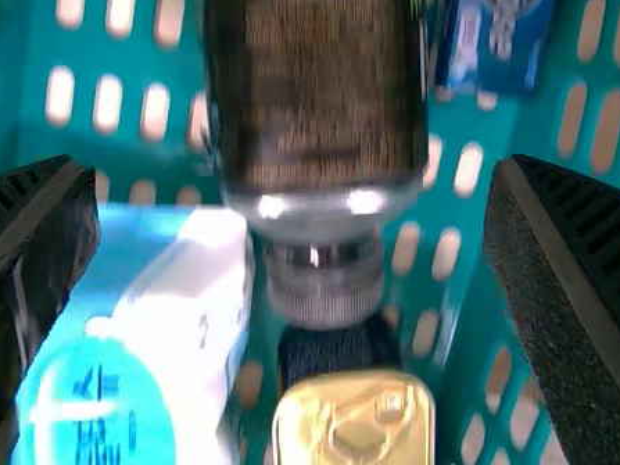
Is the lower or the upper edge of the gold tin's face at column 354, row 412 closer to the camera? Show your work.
Normal (right, down, forward): [0.06, 0.40, -0.91]
Result: Upper
